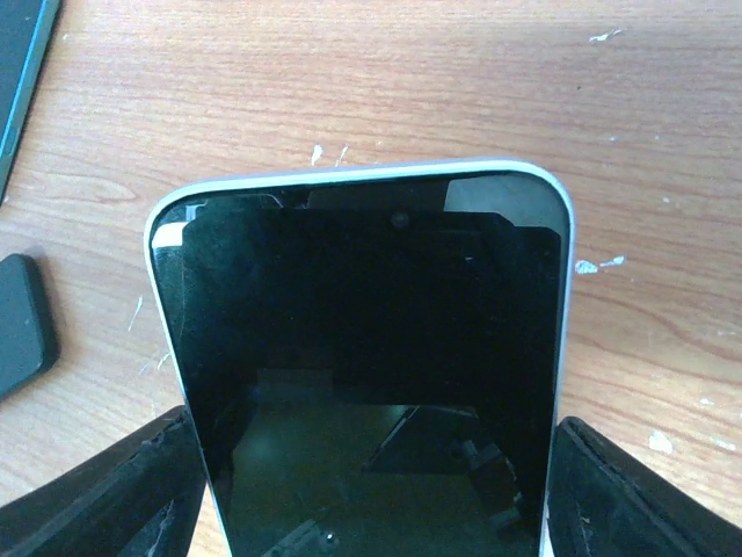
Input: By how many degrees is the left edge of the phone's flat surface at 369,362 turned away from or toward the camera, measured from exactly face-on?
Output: 5° away
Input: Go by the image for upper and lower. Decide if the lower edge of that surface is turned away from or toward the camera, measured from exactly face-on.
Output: away
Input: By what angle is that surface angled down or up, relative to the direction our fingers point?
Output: 10° up
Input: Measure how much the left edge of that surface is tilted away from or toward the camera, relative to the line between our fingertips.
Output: 3° away
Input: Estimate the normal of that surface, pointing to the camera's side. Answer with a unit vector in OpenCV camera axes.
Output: x=-0.07, y=0.30, z=-0.95
